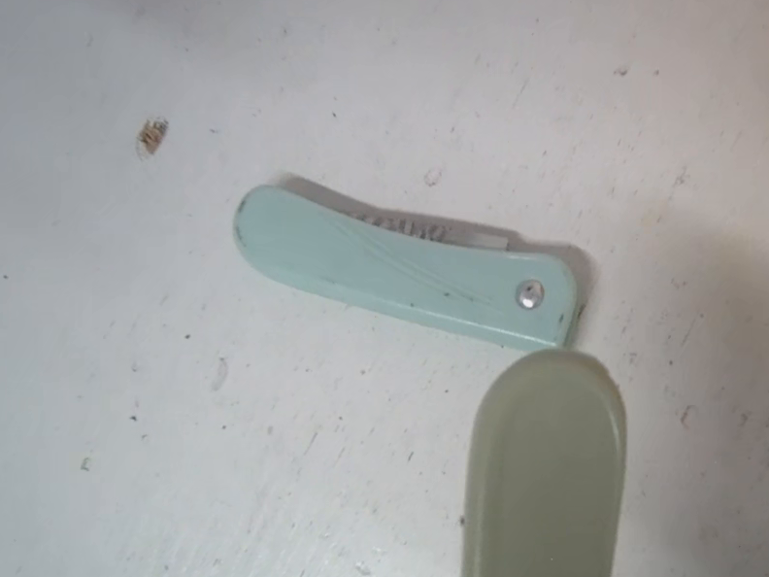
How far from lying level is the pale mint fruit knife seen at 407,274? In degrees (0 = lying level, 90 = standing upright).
0 degrees
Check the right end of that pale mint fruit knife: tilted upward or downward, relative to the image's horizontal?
down
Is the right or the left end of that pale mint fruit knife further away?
left
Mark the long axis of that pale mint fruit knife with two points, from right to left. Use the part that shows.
575,317 and 232,229
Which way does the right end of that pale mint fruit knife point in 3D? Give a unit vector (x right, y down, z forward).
(0.89, 0.22, -0.39)
